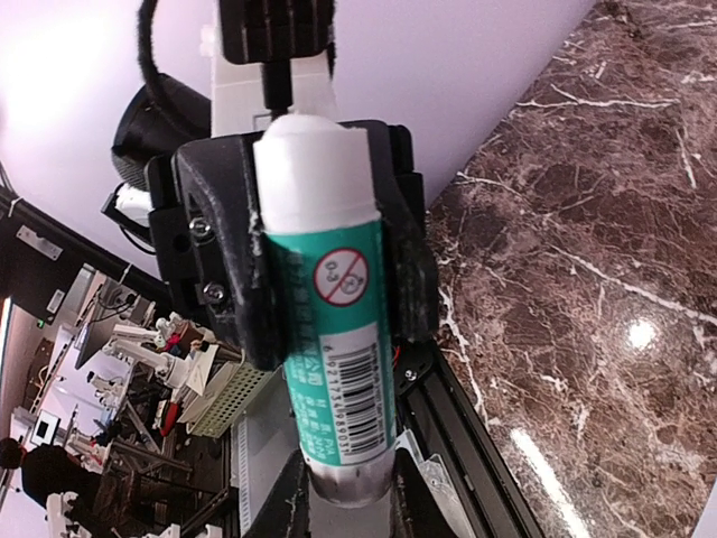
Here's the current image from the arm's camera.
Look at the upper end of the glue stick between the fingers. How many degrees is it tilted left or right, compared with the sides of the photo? Left by 9°.
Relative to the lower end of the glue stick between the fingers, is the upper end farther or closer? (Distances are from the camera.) Closer.
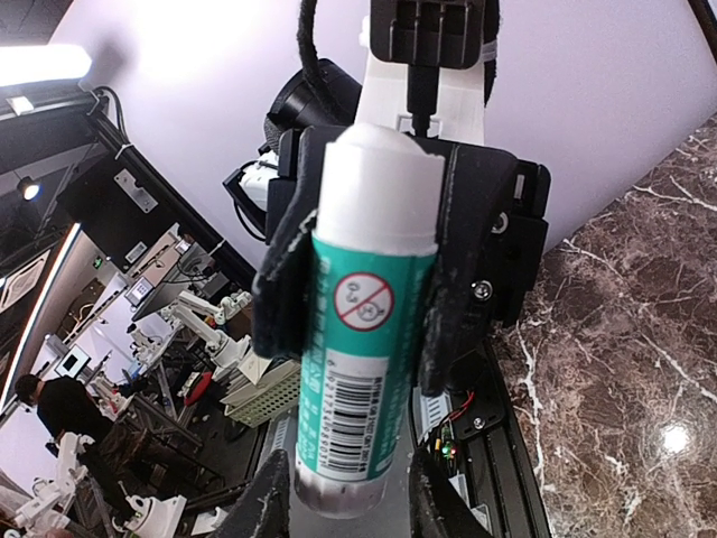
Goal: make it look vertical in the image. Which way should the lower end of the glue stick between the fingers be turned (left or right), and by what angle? Turn it right by 7°.
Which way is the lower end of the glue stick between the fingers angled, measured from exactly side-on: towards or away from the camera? Away from the camera.
